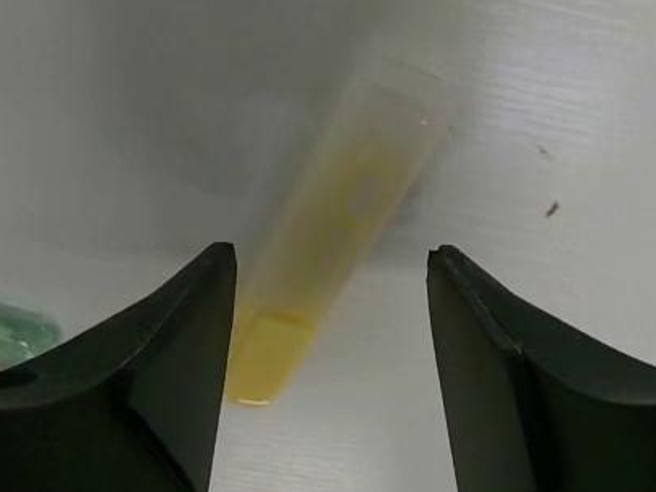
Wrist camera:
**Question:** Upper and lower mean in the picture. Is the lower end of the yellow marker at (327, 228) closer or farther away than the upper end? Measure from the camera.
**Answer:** Farther away.

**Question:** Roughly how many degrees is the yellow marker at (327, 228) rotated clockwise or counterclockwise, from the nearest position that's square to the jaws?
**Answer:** 27 degrees clockwise.

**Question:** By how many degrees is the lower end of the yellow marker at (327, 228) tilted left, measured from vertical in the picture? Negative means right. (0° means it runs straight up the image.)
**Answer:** 29

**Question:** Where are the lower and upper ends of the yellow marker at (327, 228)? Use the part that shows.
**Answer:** (233, 399) and (416, 66)

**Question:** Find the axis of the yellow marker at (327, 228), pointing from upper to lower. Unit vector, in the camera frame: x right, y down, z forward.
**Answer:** [-0.41, 0.74, 0.53]

